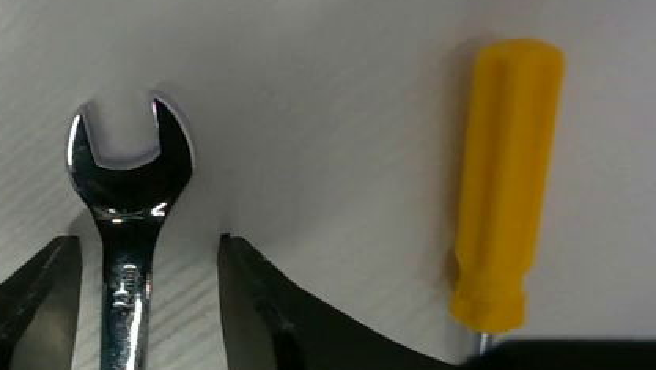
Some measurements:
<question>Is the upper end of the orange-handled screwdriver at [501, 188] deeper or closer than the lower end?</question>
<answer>closer</answer>
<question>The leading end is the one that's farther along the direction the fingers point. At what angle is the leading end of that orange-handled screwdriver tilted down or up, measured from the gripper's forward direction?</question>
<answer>65° up</answer>
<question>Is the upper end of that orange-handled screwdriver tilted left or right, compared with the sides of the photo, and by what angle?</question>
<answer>8° right</answer>
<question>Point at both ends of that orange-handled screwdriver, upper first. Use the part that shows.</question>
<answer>[522, 39] and [480, 335]</answer>
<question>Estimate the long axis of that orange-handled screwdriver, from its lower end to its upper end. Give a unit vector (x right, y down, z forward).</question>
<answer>(0.02, -0.90, -0.44)</answer>
